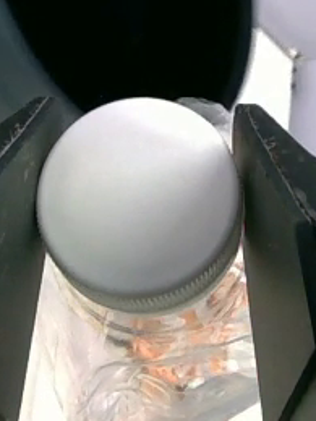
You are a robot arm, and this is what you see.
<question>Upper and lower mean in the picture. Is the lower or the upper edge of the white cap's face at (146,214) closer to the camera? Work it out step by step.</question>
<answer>Normal (right, down, forward): x=-0.03, y=-0.25, z=-0.97
Result: lower</answer>
